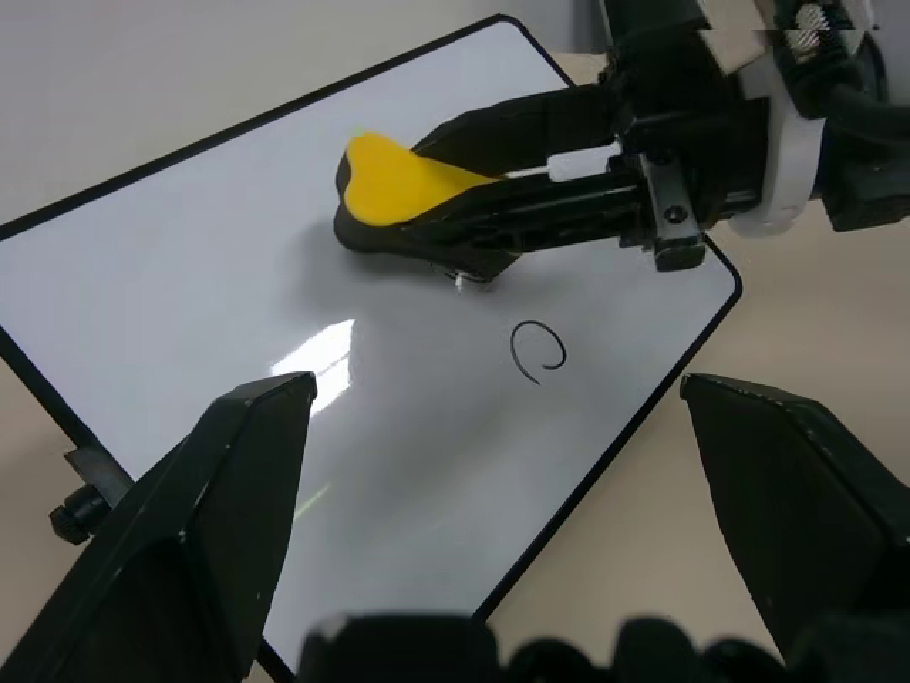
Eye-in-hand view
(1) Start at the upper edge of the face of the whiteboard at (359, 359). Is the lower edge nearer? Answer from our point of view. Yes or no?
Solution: Yes.
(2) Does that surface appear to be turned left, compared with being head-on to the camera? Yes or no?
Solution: No.
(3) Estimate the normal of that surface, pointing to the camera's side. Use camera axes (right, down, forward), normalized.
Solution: (0.38, -0.35, -0.86)
